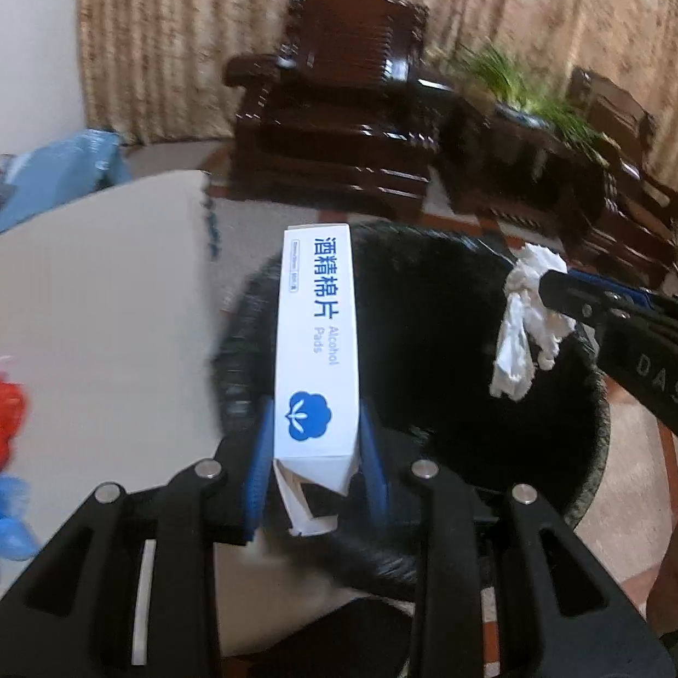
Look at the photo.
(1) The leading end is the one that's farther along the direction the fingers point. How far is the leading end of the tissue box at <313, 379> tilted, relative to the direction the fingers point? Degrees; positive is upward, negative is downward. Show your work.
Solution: Ends: upper <316, 223>; lower <311, 535>
Axis, lower to upper (right, down, forward): (-0.01, -0.95, 0.31)
Fingers: (-0.07, -0.30, 0.95)
Result: 54
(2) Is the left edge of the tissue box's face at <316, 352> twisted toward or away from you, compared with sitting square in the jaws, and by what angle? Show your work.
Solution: Normal (right, down, forward): (0.03, -0.34, -0.94)
Line between the fingertips: (1.00, 0.00, 0.08)
Result: Away by 3 deg.
